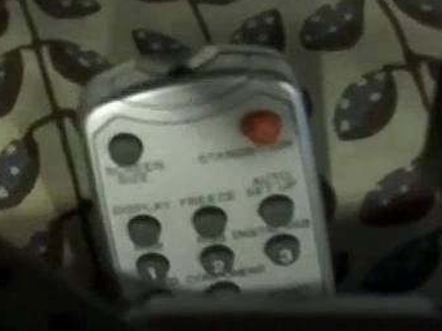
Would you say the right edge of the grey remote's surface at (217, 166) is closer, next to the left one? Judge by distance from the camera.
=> No
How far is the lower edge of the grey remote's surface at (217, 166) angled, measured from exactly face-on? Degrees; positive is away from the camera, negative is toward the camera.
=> 34
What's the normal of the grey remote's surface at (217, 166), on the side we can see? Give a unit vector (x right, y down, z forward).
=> [0.15, 0.55, -0.82]
